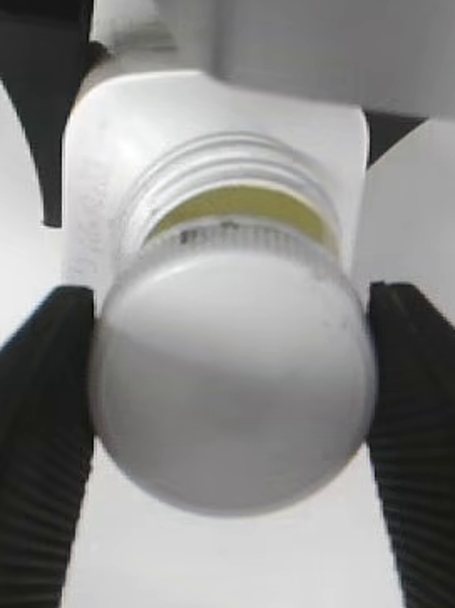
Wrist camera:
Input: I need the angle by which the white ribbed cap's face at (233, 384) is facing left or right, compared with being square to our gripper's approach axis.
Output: left by 1°
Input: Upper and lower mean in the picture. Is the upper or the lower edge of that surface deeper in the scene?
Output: the lower edge
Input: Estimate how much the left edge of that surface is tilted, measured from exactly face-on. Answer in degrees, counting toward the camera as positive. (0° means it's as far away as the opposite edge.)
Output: 0
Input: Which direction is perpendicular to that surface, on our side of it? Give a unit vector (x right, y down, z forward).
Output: [-0.01, 0.30, -0.95]
